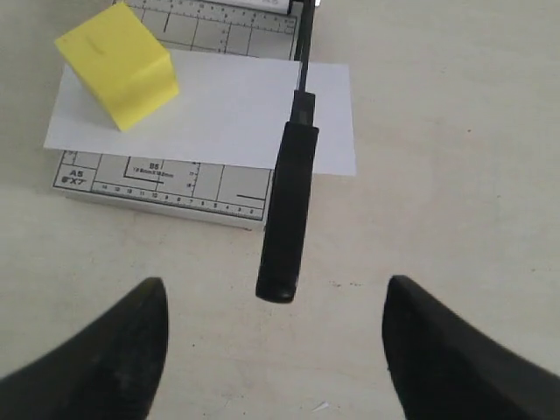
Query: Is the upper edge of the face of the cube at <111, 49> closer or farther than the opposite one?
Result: Farther.
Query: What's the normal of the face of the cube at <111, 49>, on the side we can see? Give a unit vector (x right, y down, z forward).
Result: x=0.08, y=-0.26, z=-0.96
